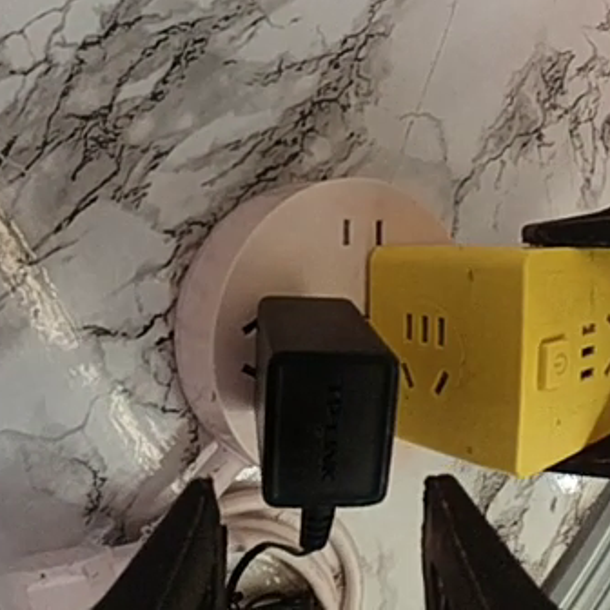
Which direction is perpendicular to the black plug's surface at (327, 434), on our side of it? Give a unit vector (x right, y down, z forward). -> x=0.08, y=0.17, z=-0.98
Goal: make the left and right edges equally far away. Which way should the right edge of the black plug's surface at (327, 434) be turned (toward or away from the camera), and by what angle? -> Turn it 7° toward the camera
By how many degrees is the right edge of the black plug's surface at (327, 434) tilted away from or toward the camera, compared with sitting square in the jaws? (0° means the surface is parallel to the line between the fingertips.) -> 6° away
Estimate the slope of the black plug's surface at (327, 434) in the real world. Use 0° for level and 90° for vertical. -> 27°
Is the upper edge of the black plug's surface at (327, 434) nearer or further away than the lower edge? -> Nearer
